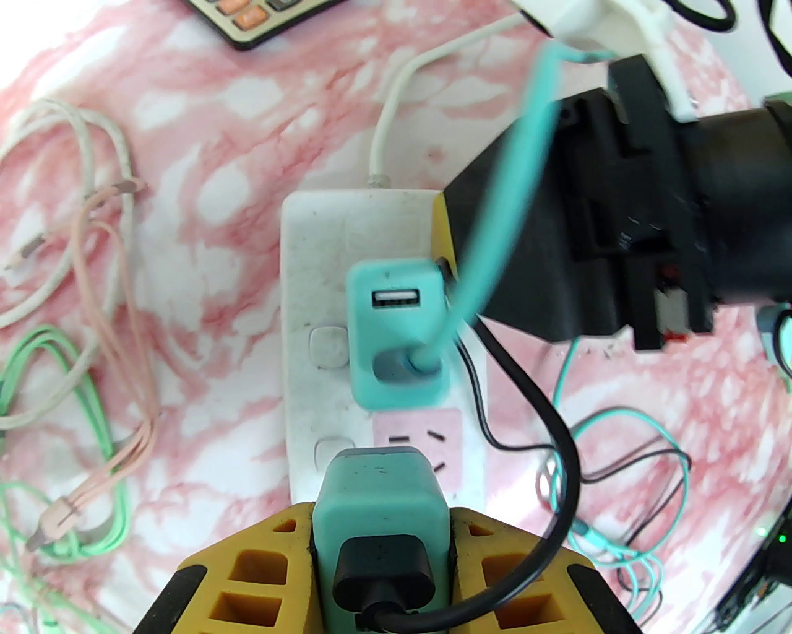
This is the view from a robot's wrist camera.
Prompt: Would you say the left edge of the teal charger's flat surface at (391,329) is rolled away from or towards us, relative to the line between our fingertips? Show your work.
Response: Normal (right, down, forward): [-0.10, 0.06, -0.99]
Line between the fingertips: [1.00, 0.00, 0.08]
Result: away

